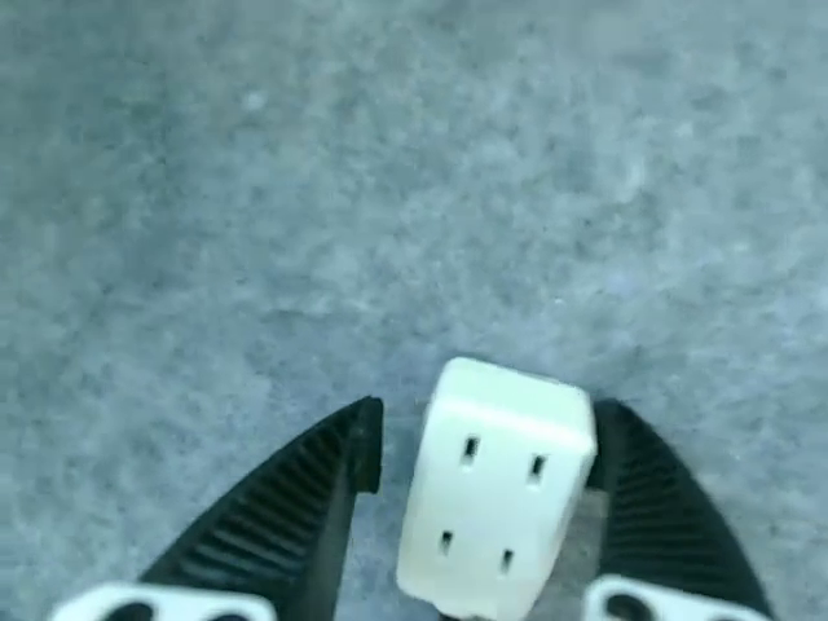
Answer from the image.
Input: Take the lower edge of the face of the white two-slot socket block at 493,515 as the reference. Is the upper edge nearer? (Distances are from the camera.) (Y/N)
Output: Y
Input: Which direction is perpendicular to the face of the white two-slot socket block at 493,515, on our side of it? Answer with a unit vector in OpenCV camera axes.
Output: [-0.20, 0.29, -0.94]
